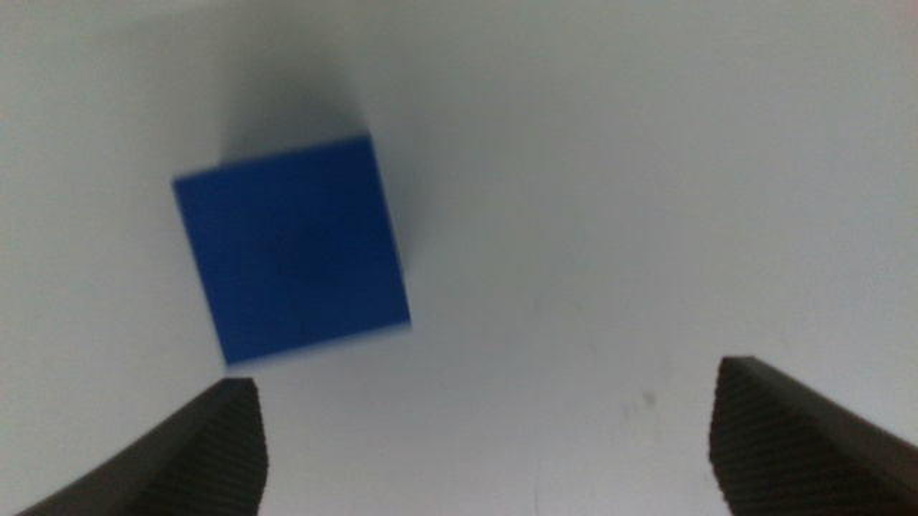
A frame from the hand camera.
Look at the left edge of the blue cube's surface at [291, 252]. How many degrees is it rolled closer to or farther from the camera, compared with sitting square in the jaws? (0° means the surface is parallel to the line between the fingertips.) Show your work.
Normal (right, down, forward): x=0.14, y=0.16, z=-0.98
Line between the fingertips: x=1.00, y=-0.04, z=-0.01
Result: 8 deg closer
